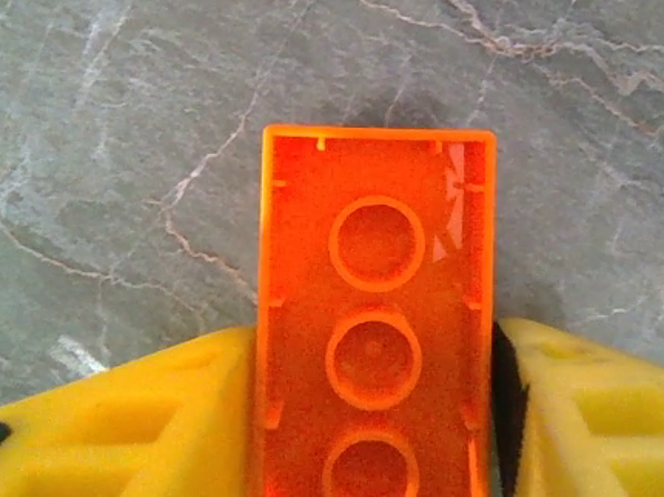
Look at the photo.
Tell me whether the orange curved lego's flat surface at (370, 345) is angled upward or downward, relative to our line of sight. down
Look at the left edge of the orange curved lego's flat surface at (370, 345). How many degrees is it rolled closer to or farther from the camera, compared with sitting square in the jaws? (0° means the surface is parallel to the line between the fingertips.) 3 degrees closer
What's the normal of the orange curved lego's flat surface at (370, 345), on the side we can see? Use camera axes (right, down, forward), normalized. [-0.04, 0.16, -0.99]
